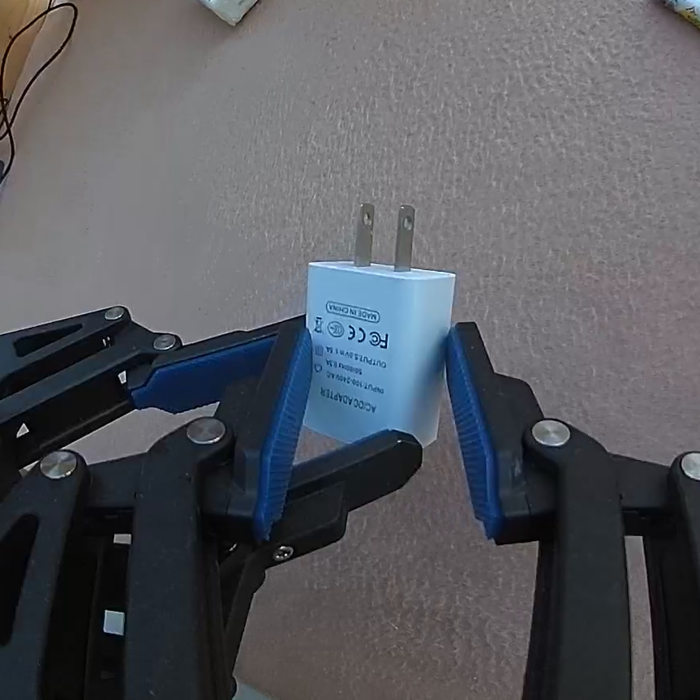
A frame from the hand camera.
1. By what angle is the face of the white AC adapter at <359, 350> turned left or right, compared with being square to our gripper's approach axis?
31 degrees left
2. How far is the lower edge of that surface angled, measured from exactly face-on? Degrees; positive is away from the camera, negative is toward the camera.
12
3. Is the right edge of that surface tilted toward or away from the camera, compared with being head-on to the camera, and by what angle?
32 degrees toward
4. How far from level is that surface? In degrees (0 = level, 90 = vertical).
13 degrees
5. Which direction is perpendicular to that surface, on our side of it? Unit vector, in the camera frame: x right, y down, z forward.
[-0.54, 0.18, -0.82]
